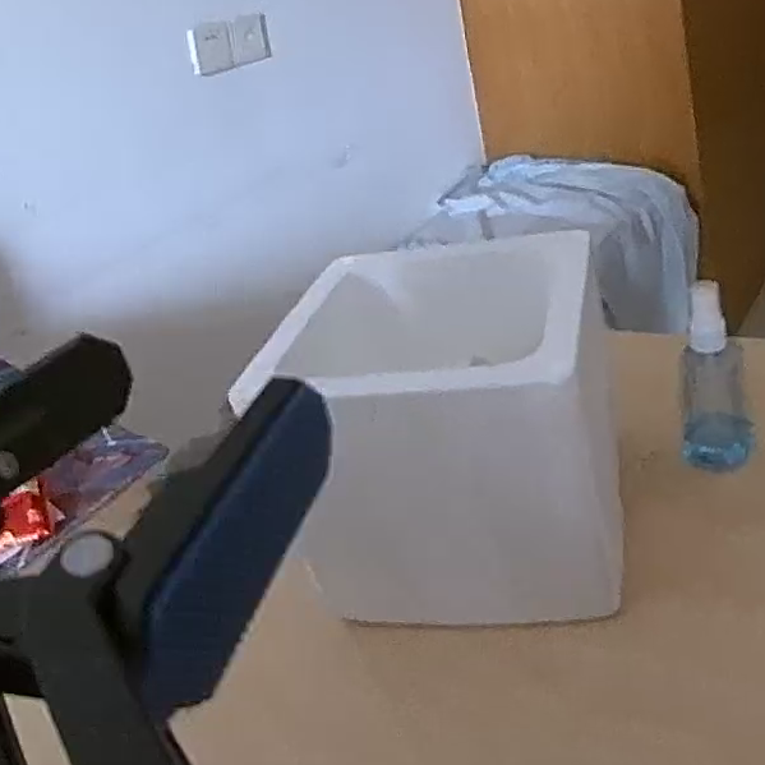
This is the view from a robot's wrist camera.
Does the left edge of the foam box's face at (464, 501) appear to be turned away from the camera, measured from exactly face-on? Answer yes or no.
yes
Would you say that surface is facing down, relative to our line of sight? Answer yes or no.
yes
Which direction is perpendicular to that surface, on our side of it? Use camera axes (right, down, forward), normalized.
x=-0.27, y=0.53, z=-0.81
